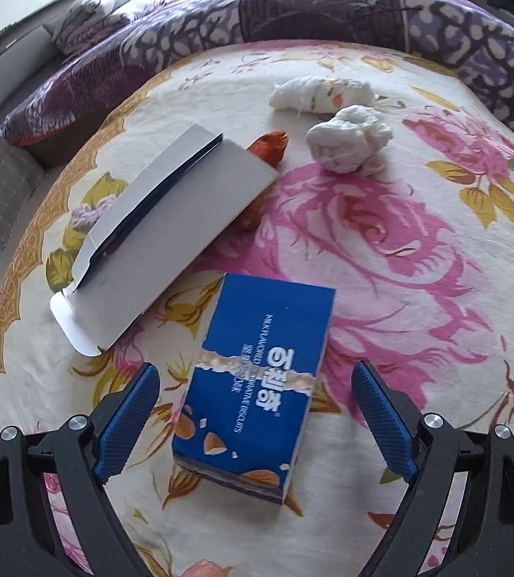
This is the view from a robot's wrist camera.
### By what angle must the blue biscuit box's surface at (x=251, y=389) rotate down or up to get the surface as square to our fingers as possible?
Turn it down by 38°.

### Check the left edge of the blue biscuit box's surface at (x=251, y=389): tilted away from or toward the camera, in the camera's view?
Away from the camera.

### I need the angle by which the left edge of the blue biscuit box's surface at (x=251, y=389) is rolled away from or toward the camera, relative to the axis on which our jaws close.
Away from the camera by 15°.

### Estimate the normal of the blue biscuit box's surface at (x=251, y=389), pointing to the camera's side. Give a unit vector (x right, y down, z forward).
(-0.25, -0.39, -0.89)

